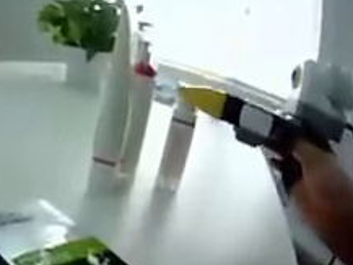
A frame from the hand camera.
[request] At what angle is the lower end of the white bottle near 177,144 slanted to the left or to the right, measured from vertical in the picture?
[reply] 14 degrees to the left.
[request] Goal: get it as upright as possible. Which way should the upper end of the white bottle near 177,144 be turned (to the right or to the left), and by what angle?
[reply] Turn it 1 degree to the right.
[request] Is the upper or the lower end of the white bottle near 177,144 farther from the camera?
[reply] The lower end.
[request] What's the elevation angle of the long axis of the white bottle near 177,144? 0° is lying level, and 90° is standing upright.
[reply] 88 degrees.
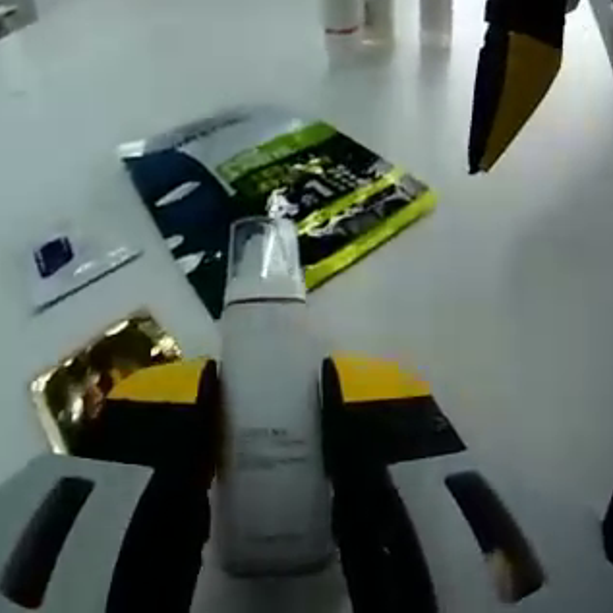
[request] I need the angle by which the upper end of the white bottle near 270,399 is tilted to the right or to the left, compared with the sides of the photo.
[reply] 1 degree to the left.
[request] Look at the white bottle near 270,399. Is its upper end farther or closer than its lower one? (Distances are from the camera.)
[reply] Farther.
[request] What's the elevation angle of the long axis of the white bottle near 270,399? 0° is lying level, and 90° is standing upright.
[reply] 3 degrees.
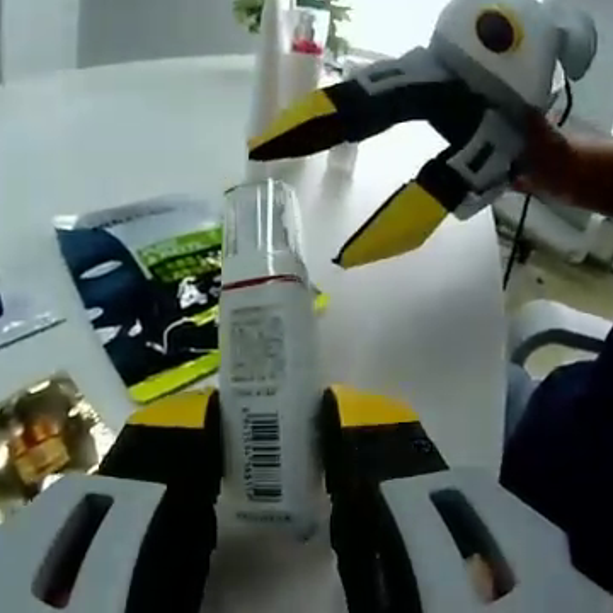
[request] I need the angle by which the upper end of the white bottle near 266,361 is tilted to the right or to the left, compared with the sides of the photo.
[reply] 3 degrees to the left.
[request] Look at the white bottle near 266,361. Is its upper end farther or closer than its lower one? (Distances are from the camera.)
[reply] Farther.
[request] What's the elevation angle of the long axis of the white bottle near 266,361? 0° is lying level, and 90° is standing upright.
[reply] 28 degrees.
